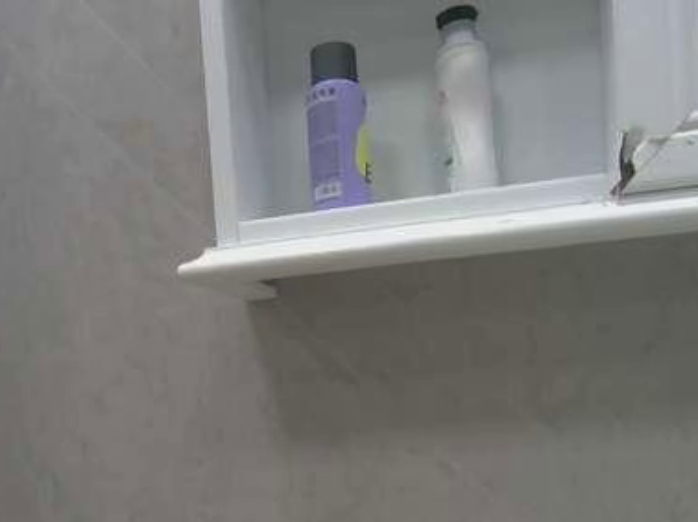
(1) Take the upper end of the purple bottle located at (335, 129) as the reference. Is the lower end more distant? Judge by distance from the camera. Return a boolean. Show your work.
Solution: Ends: lower (338, 208); upper (332, 42)
Axis, upper to lower (right, down, forward): [0.04, 0.97, -0.23]
Result: False
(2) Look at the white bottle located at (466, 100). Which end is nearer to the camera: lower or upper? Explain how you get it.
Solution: Ends: upper (456, 5); lower (475, 188)
Axis, lower to upper (right, down, forward): [-0.11, -0.97, 0.21]
Result: Lower
